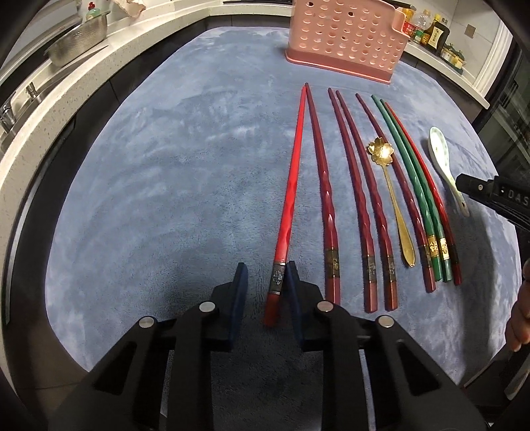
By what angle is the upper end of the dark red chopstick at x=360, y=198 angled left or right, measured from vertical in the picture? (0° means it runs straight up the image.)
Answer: 10 degrees left
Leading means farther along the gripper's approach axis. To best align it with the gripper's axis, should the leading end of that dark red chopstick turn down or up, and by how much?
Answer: turn it 51 degrees down
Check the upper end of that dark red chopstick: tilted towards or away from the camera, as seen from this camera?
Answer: away
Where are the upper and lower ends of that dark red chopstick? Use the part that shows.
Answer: x=329, y=88 and x=370, y=312
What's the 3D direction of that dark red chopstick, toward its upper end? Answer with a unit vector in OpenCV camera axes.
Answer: x=0.04, y=-0.91, z=0.41
